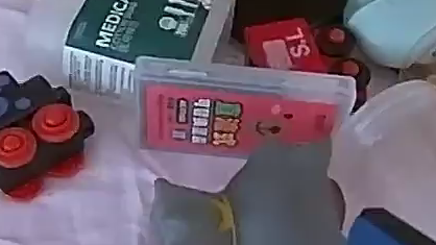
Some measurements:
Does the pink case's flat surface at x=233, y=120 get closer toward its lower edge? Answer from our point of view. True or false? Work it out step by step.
Normal (right, down, forward): (-0.10, 0.81, -0.57)
Result: false
